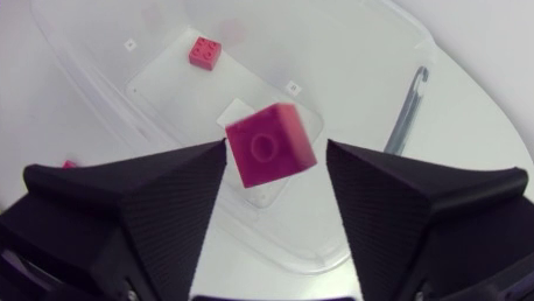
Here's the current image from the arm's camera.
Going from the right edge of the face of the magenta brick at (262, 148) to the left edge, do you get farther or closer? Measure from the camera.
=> Farther.
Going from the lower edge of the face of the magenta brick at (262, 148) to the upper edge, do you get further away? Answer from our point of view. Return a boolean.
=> False
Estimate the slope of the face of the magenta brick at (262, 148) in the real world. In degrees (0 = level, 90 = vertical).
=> 35°.
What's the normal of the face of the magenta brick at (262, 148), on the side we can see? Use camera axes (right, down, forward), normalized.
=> [-0.28, 0.23, -0.93]
